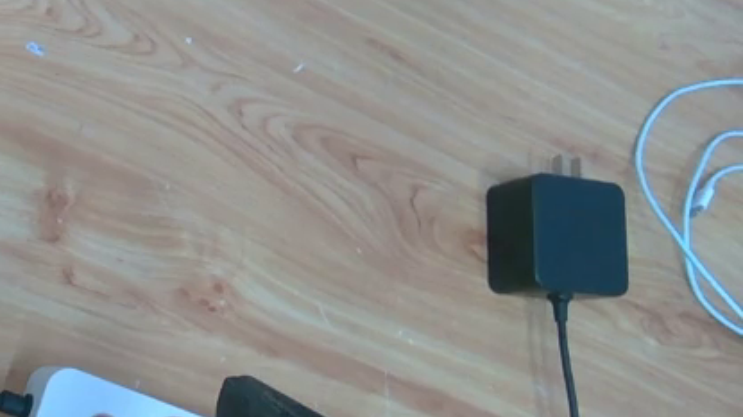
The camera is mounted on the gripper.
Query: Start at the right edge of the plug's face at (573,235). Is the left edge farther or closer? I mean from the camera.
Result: Closer
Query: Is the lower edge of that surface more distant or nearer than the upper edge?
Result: Nearer
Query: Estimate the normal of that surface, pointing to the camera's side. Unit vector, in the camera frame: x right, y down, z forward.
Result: [0.62, -0.19, -0.76]
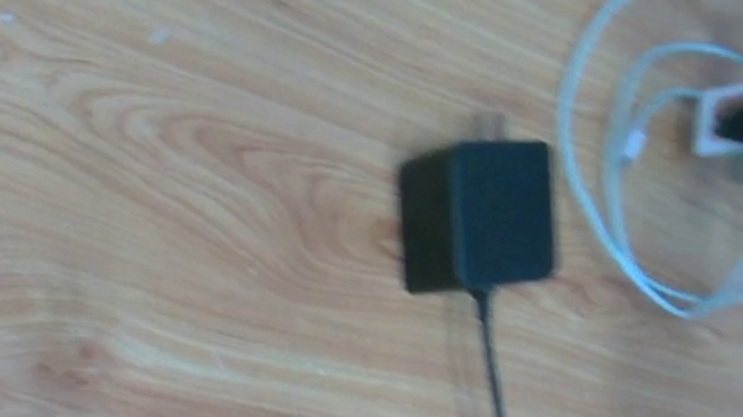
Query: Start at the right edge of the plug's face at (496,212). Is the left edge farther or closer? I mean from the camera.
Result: Closer
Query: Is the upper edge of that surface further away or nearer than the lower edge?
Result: Further away
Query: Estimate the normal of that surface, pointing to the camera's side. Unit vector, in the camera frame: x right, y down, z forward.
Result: [0.70, -0.17, -0.69]
